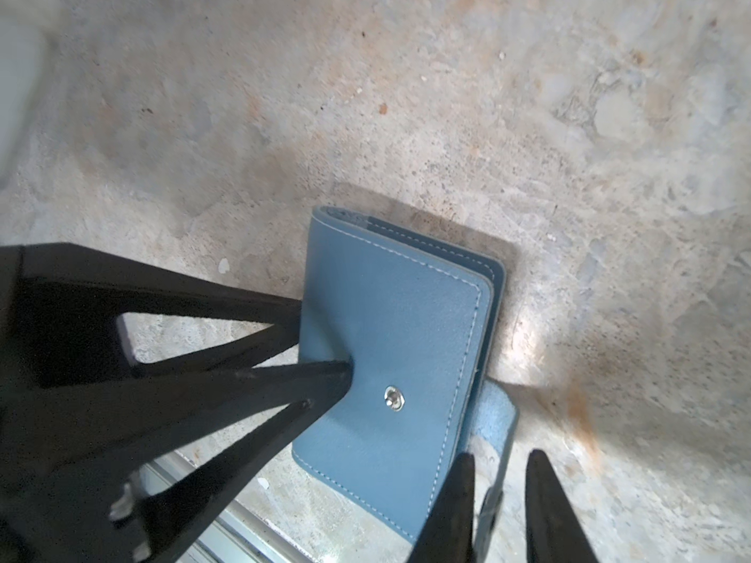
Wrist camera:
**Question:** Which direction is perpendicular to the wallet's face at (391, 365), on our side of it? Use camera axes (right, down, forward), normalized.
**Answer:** (-0.65, 0.18, -0.74)

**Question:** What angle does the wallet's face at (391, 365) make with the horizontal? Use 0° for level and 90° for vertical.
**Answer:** 1°

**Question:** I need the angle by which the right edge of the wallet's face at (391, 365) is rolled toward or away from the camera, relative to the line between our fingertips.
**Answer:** Toward by 23°

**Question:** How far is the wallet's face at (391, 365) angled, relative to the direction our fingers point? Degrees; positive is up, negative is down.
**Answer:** 17

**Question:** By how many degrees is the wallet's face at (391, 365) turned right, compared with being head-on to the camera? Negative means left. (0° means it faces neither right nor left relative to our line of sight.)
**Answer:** -41

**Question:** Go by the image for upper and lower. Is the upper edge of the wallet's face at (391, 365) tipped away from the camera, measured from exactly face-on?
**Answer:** No

